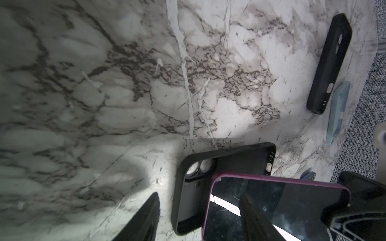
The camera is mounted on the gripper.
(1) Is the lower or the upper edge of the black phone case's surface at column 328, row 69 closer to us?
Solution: upper
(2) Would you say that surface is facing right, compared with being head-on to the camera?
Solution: yes
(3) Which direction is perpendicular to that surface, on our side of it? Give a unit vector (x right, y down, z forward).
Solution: [0.58, 0.22, -0.78]
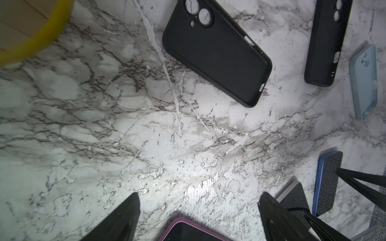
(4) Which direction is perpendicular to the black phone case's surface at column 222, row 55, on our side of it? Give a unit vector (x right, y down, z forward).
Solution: [0.33, 0.16, -0.93]
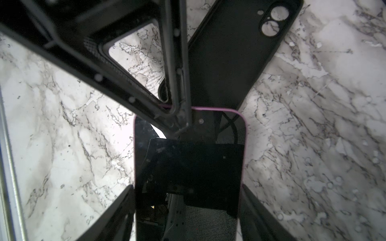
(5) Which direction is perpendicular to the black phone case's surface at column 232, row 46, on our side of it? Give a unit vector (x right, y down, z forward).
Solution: [-0.06, -0.11, -0.99]
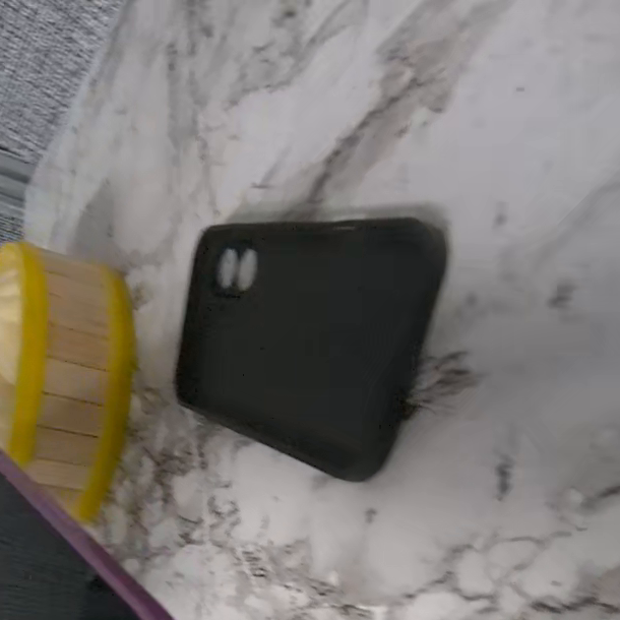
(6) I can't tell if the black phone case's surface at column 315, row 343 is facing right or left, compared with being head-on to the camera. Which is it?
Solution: left
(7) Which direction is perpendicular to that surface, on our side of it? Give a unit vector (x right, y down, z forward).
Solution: [-0.80, -0.25, -0.55]
